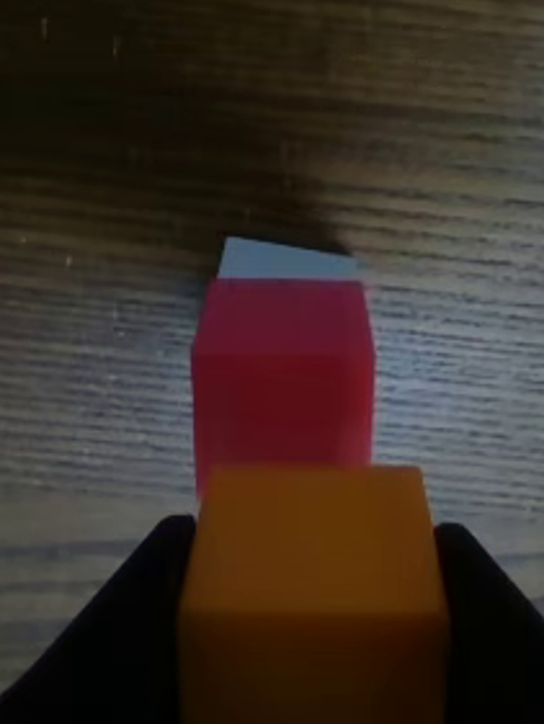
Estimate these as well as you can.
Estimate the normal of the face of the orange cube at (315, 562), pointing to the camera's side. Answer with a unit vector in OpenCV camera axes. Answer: x=-0.02, y=-0.88, z=-0.47
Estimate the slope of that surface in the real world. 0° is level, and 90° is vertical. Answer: 87°
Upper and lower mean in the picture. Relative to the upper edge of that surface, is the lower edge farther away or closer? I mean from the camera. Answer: closer
